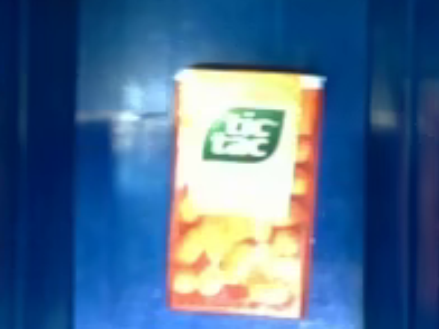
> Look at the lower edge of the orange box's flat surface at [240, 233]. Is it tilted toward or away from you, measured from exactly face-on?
Away.
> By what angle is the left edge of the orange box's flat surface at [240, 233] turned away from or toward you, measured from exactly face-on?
Away by 3 deg.
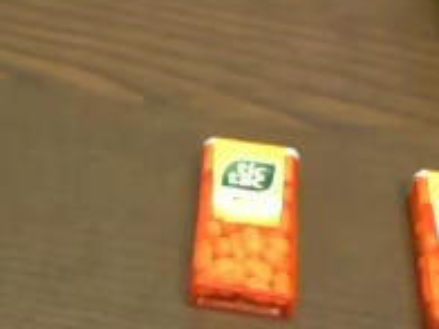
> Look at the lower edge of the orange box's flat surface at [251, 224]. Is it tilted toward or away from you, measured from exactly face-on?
Toward.
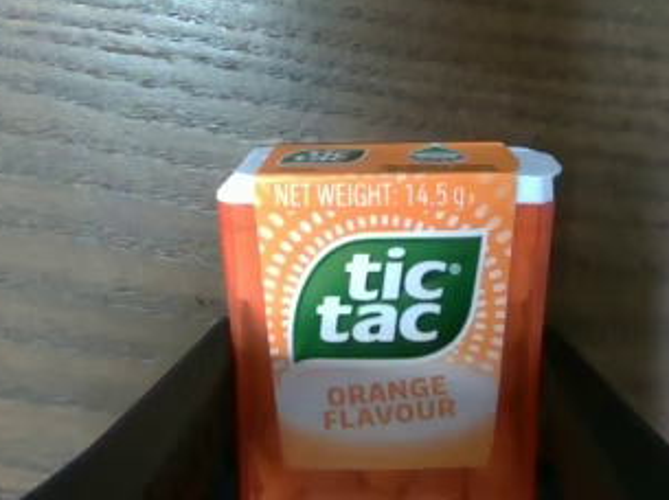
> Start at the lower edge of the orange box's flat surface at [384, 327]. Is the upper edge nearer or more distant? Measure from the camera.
Nearer.
